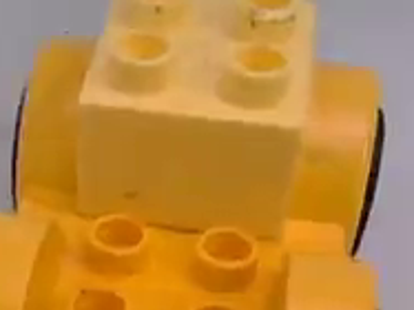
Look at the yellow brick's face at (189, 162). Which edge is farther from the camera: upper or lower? Lower
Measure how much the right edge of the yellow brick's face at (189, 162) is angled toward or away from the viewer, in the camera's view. 6° toward
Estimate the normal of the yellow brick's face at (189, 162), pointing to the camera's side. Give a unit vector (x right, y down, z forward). x=-0.08, y=0.47, z=-0.88
